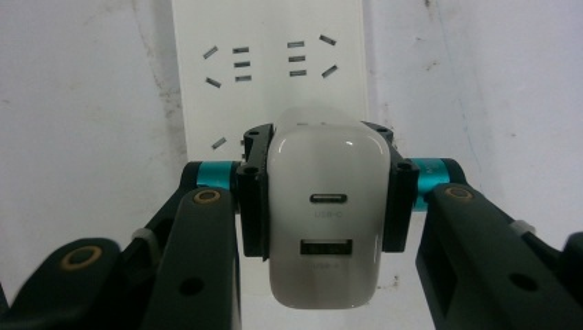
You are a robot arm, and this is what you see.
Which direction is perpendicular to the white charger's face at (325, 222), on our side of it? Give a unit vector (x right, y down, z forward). [-0.03, 0.24, -0.97]
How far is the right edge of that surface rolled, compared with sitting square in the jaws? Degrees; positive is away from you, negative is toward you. -2
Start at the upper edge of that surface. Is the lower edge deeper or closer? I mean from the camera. deeper
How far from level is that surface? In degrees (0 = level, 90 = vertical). 9°
